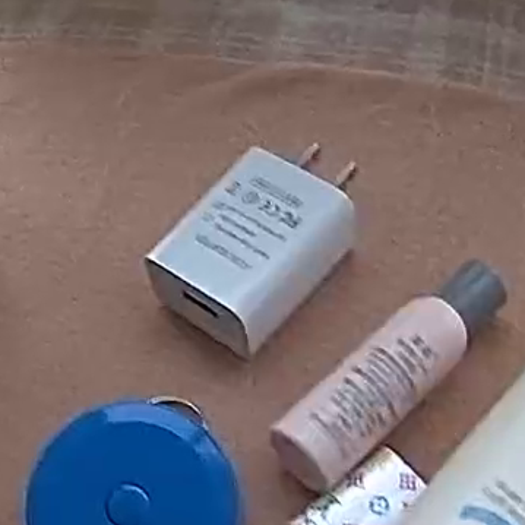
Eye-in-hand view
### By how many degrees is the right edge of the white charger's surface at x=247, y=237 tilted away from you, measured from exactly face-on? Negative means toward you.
-8

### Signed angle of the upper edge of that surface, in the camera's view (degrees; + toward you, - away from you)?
-37

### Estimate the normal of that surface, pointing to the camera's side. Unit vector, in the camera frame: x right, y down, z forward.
x=-0.10, y=-0.58, z=-0.81

